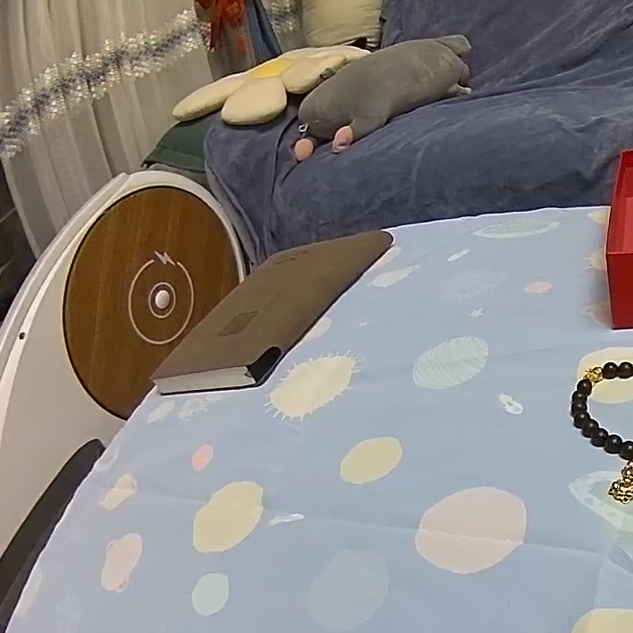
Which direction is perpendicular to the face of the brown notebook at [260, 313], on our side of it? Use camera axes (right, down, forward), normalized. x=-0.38, y=-0.83, z=-0.40
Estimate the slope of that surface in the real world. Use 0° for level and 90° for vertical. 2 degrees
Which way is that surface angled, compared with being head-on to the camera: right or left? left
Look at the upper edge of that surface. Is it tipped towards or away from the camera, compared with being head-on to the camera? away
